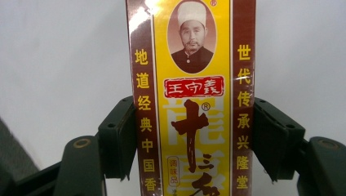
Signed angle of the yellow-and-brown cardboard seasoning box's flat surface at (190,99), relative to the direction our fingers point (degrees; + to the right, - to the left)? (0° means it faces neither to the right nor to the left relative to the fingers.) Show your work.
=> Normal (right, down, forward): x=-0.02, y=0.12, z=-0.99
Fingers: x=0.00, y=-0.32, z=0.95
Result: -1
